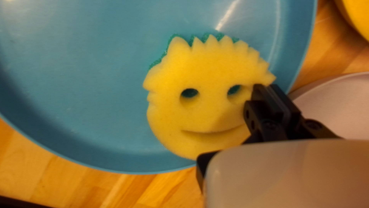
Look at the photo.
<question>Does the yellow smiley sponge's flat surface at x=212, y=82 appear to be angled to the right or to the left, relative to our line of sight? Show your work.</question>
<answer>Normal (right, down, forward): [0.14, 0.46, -0.88]
Result: right</answer>
